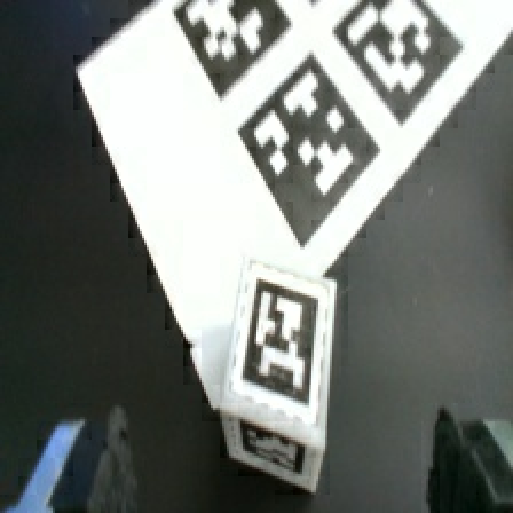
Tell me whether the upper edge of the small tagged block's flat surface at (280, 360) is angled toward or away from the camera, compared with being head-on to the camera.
Away
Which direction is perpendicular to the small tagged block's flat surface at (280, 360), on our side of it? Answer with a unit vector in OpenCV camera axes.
(-0.04, -0.50, -0.86)
